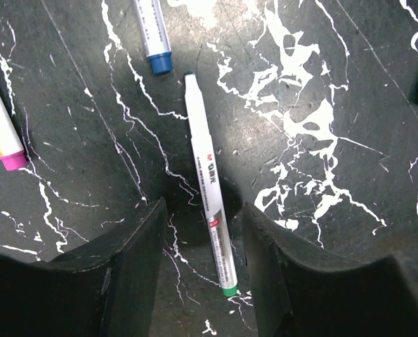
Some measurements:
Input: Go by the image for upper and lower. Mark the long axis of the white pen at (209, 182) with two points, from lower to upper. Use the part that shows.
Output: (230, 296) and (189, 72)
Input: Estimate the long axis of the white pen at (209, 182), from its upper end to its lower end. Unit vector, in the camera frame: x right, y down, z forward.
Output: x=0.17, y=0.93, z=0.32
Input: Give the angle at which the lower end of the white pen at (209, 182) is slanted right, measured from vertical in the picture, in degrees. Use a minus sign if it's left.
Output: 10
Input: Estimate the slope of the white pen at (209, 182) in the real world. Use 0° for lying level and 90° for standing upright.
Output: 2 degrees
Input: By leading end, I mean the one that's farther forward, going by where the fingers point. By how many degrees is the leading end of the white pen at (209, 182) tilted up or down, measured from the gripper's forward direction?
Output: up by 59 degrees
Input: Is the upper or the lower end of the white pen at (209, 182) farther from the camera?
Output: the lower end
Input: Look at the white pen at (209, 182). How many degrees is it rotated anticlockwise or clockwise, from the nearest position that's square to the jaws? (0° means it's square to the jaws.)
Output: anticlockwise by 11 degrees
